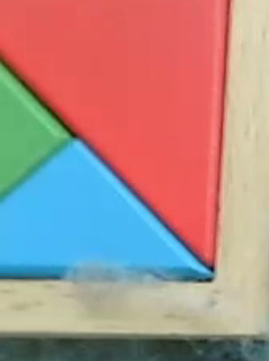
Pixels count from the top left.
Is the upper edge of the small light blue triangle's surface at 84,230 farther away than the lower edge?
yes

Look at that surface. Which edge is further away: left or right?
the left edge

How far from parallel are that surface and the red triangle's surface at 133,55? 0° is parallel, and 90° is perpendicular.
2°

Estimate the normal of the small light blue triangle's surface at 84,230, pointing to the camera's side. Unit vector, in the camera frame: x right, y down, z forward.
x=-0.39, y=-0.27, z=-0.88

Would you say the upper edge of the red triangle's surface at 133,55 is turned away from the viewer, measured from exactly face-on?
yes

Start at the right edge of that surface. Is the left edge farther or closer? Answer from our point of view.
farther

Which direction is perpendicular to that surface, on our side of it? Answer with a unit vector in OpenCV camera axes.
x=-0.36, y=-0.29, z=-0.89

